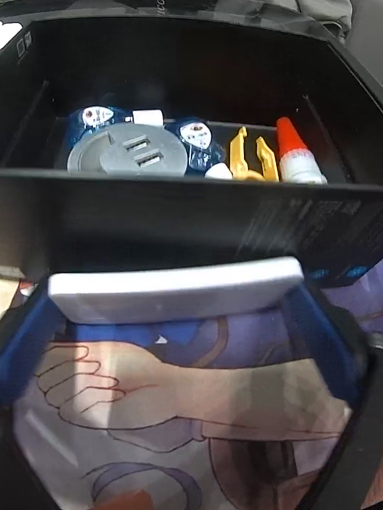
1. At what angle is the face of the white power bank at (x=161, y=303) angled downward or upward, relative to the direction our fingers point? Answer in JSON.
{"direction": "down", "degrees": 33}
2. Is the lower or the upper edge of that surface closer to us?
Upper.
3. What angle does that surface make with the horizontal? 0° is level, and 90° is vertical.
88 degrees.
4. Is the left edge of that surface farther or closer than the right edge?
Closer.
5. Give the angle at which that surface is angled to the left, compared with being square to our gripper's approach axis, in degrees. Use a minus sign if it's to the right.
-7
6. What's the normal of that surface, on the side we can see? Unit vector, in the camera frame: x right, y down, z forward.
(0.13, 0.86, -0.49)
